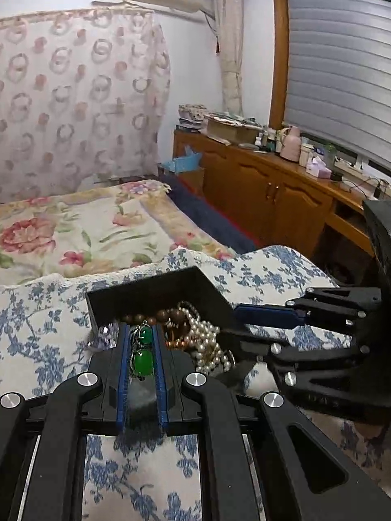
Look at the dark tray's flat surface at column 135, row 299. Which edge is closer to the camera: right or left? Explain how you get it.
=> Normal (right, down, forward): [0.55, 0.39, -0.74]
Result: the left edge
